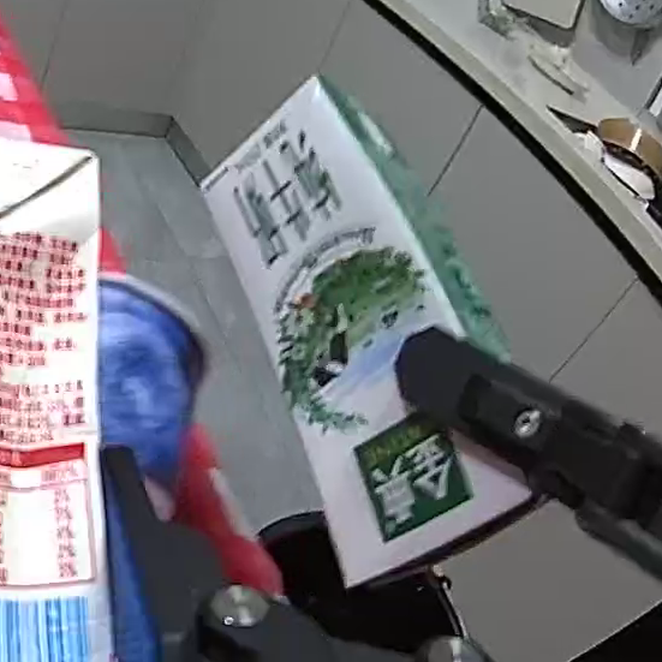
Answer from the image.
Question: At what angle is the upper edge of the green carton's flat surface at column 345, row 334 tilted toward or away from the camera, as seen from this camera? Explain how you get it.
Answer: Normal (right, down, forward): (-0.49, -0.11, -0.87)
Result: away from the camera by 7 deg

